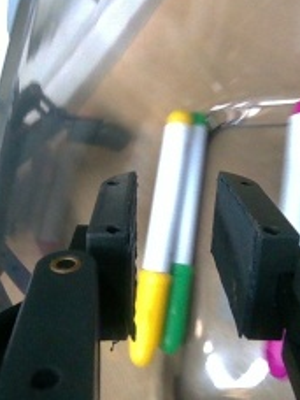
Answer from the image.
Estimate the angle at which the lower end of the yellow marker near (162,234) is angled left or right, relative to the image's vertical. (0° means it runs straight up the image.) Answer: Left by 8°
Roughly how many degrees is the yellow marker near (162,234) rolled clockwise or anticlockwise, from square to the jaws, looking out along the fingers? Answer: Clockwise by 10°
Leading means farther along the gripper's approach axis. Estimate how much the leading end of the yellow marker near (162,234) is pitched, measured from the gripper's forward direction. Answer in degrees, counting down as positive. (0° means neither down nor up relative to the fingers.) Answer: -60
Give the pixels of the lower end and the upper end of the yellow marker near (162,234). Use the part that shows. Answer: (143,366) and (179,110)
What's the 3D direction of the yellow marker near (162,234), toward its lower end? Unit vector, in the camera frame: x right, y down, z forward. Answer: (-0.15, 0.97, -0.19)
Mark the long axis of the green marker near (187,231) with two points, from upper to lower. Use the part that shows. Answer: (200,114) and (173,354)
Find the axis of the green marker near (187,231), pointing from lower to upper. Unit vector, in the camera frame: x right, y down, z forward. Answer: (0.13, -0.98, 0.15)
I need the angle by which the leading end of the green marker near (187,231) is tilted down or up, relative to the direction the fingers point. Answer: Up by 62°
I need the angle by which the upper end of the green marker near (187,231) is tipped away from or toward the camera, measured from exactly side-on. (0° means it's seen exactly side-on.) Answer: Away by 5°
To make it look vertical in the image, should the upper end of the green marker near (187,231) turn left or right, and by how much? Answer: Turn it left by 6°
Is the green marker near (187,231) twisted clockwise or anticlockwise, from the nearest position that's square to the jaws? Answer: Clockwise
